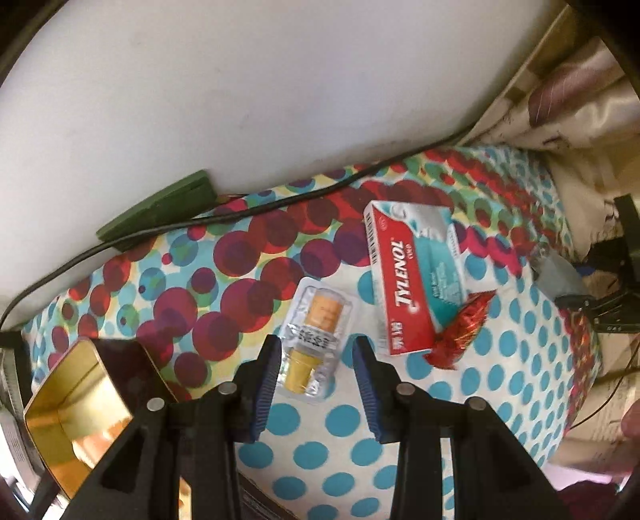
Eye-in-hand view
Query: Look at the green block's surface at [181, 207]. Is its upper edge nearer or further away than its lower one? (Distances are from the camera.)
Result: Nearer
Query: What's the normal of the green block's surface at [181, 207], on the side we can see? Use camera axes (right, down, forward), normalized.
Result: x=0.44, y=0.73, z=-0.52
